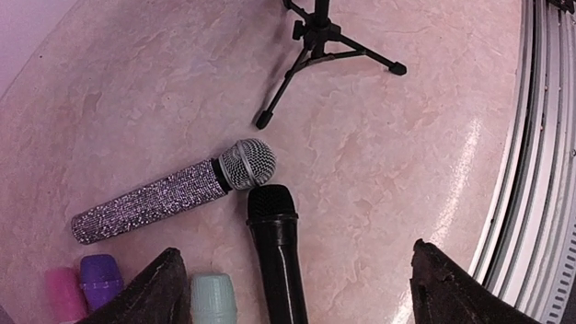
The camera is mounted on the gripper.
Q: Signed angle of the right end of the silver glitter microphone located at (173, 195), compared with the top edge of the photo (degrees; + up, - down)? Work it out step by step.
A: Ends: right (273, 153); left (73, 233)
Result: 22
